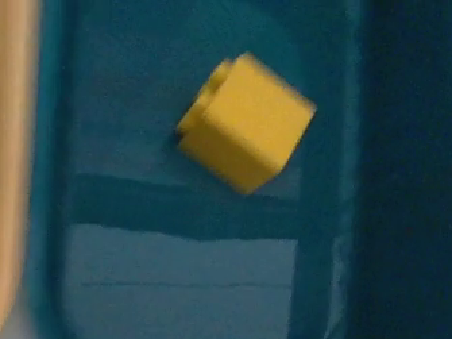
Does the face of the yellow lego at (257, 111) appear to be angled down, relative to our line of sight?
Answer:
no
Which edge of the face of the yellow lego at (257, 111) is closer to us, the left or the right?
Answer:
the left edge
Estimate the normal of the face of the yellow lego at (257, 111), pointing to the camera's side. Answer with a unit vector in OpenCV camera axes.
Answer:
(0.37, -0.30, -0.88)
